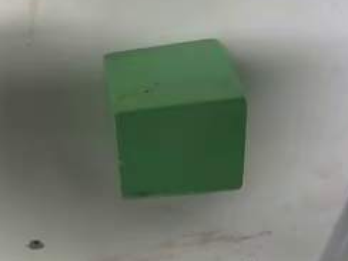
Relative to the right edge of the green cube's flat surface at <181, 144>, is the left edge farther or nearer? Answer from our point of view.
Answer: nearer
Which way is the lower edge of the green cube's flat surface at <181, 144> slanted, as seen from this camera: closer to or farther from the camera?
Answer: farther
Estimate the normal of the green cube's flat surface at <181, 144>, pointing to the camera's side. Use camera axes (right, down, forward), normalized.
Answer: [0.21, 0.57, -0.80]
